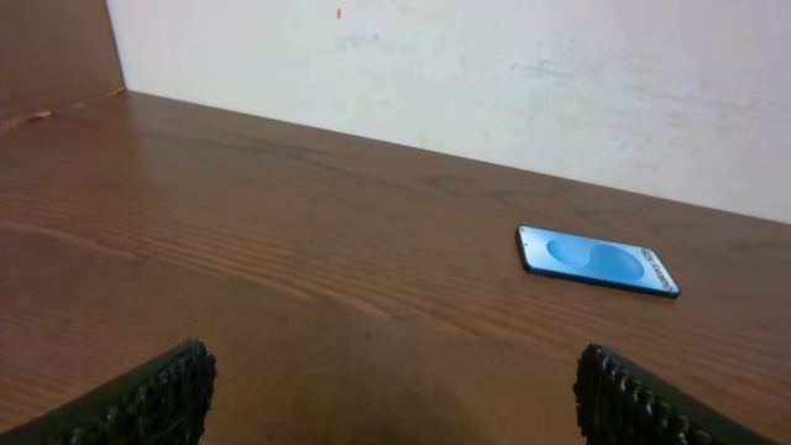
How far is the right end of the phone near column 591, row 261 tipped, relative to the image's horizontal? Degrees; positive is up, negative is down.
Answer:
-11
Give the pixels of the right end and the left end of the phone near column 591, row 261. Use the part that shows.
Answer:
column 682, row 279 and column 513, row 245
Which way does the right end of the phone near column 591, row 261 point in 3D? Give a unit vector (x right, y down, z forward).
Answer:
x=0.98, y=0.20, z=-0.07
